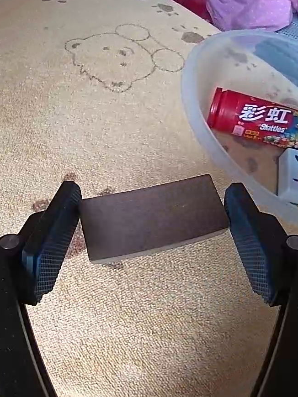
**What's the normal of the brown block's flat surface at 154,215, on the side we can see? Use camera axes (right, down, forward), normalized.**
x=0.10, y=-0.27, z=-0.96

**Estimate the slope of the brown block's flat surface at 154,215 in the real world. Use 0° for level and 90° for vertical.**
9 degrees

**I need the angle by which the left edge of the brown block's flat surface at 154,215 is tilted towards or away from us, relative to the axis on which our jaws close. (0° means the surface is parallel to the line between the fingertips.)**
towards by 5 degrees

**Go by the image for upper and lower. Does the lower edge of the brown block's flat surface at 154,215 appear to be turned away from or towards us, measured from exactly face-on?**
towards

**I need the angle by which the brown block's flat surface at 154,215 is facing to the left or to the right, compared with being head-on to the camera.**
right by 7 degrees

